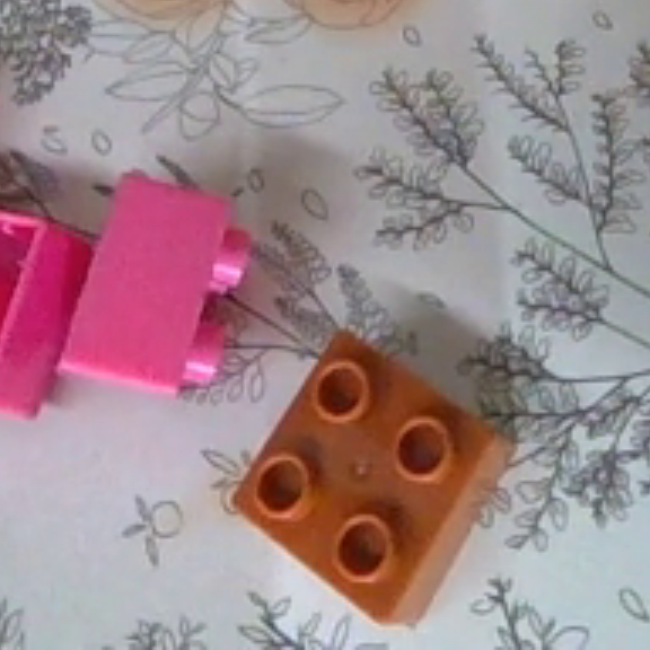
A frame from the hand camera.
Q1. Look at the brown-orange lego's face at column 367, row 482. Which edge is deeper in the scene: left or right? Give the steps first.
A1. Normal (right, down, forward): x=-0.31, y=-0.20, z=-0.93
Result: The left edge.

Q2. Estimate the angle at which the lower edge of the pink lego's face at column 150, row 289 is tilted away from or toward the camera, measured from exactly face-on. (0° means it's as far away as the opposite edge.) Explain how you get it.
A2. Normal (right, down, forward): x=0.04, y=-0.08, z=-1.00
Result: 6 degrees toward the camera.

